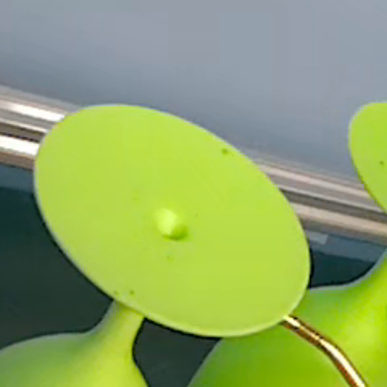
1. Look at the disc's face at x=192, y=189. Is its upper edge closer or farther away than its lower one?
Farther away.
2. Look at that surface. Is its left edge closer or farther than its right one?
Closer.
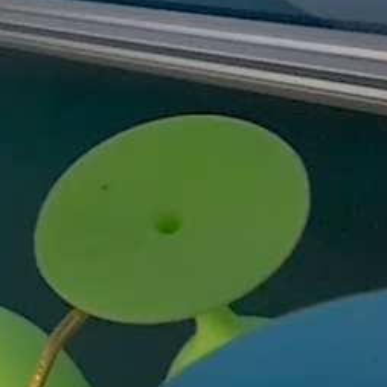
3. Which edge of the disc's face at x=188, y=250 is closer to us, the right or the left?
Right.
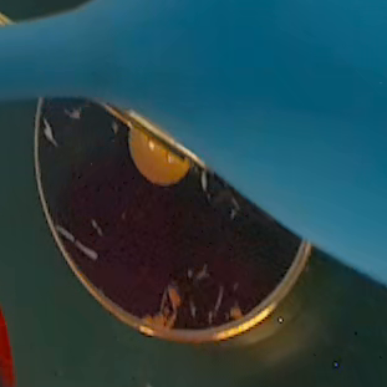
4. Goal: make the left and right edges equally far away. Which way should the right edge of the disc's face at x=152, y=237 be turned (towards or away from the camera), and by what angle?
Turn it away from the camera by 27 deg.
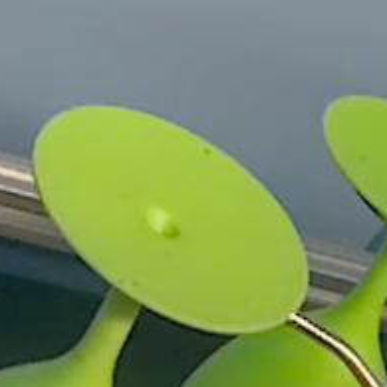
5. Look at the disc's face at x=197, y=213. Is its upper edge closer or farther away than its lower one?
Farther away.
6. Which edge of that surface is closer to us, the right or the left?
Left.
